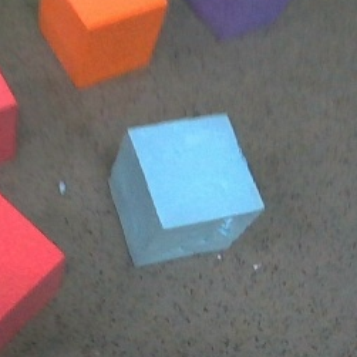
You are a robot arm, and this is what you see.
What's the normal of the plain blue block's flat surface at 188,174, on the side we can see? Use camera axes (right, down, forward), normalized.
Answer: [0.29, -0.48, -0.83]
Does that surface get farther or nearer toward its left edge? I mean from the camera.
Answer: nearer
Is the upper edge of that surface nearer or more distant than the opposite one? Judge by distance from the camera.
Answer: more distant
